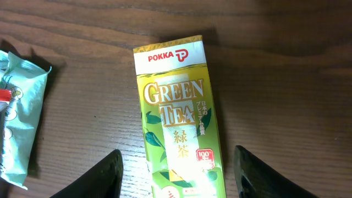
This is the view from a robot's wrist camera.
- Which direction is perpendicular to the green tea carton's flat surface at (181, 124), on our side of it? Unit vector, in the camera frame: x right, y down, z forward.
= (-0.10, 0.01, -0.99)
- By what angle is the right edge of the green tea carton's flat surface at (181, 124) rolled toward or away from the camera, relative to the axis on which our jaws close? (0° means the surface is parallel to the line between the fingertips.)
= Toward the camera by 6°.
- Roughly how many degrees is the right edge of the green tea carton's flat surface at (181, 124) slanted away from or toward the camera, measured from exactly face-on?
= Toward the camera by 4°.
